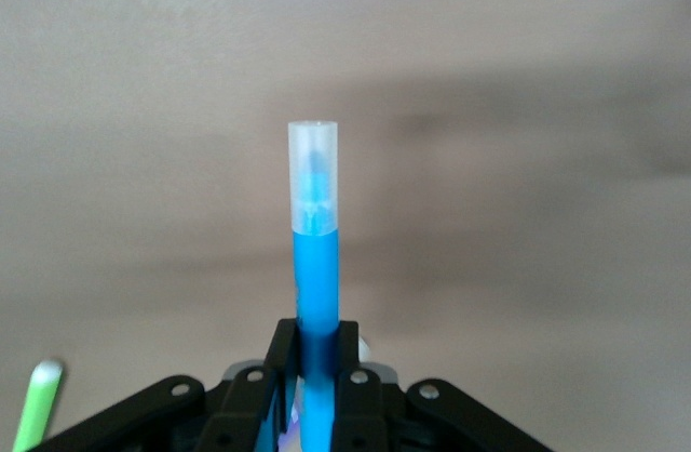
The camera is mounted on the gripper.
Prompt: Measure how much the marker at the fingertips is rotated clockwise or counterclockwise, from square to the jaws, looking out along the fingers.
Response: 0 degrees

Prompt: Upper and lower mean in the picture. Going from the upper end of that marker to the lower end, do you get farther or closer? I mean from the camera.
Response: Farther

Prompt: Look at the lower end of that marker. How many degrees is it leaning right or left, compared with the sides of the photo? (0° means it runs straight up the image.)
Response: 2 degrees right

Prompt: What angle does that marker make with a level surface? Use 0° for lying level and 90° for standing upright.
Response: 6 degrees

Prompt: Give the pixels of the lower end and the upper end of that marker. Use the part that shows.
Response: 322,451 and 312,121

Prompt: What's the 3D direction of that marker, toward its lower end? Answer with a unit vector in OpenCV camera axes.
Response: (0.01, 0.95, 0.30)

